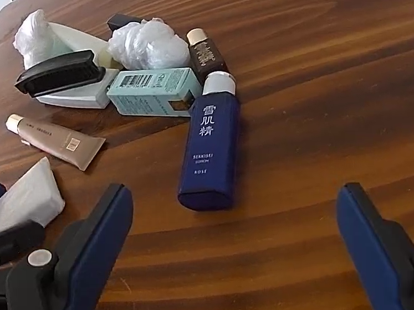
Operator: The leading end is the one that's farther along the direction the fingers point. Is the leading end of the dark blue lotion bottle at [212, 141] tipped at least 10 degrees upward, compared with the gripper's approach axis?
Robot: Yes.
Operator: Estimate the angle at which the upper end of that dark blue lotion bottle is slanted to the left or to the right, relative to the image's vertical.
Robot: 7 degrees right.
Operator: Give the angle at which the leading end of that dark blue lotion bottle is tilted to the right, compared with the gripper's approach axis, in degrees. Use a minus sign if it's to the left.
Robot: 4
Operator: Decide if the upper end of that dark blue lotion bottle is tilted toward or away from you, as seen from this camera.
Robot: Away.
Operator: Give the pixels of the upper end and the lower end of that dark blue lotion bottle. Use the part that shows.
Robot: [220, 71] and [204, 211]
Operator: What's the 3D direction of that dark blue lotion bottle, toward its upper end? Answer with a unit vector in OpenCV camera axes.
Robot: x=0.10, y=-0.84, z=0.54
